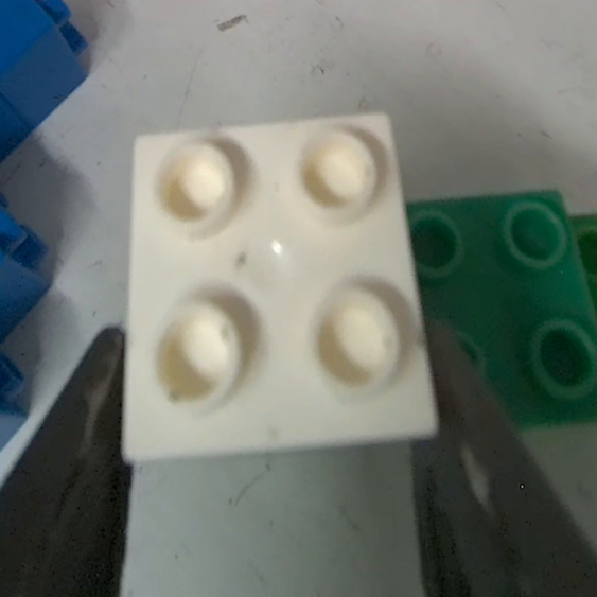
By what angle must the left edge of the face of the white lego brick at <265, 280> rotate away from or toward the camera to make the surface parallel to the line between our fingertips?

turn it toward the camera by 3°

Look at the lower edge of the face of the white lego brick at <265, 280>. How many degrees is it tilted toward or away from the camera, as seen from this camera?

toward the camera by 8°

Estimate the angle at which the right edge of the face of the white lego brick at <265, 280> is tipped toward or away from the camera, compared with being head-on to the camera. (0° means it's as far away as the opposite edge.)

toward the camera by 4°

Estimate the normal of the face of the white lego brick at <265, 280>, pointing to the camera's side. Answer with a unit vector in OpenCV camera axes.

x=-0.02, y=-0.12, z=-0.99

